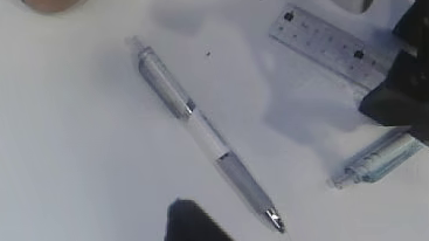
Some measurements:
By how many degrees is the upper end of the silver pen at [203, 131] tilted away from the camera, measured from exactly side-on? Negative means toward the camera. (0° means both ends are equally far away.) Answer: 2
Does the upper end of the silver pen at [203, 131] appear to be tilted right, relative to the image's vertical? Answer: No
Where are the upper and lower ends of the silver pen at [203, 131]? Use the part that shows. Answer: [129, 39] and [283, 232]
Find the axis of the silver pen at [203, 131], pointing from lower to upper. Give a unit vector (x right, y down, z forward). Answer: x=-0.61, y=-0.79, z=0.04
